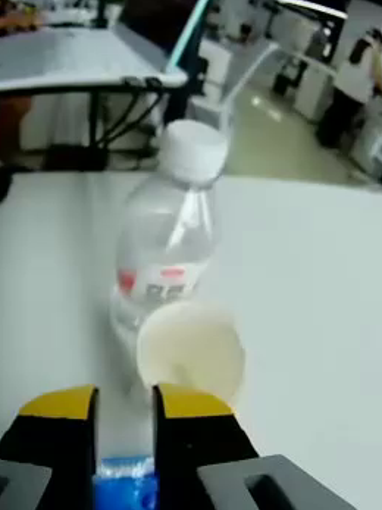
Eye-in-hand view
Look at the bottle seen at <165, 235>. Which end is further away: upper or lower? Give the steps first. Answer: Ends: lower <123, 346>; upper <203, 124>
Axis, upper to lower (right, down, forward): [-0.34, 0.77, 0.54]
Result: the lower end
